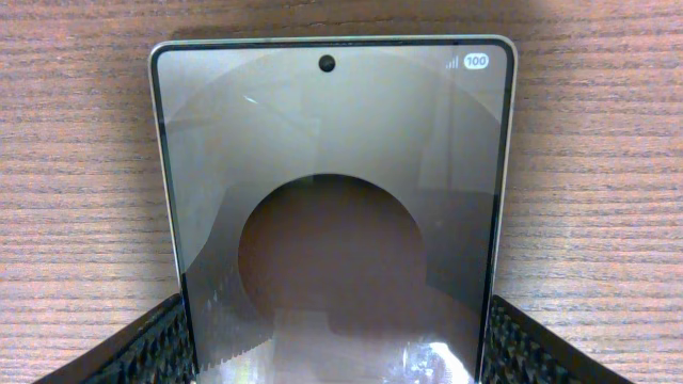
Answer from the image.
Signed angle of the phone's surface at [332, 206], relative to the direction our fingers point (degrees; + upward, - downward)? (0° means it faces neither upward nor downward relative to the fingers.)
11
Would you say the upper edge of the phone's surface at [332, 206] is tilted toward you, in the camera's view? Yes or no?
yes
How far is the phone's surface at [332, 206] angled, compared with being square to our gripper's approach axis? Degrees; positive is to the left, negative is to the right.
0
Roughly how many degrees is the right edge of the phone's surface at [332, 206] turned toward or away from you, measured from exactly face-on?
2 deg toward
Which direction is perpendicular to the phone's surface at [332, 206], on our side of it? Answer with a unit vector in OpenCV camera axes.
[-0.01, 0.26, -0.97]
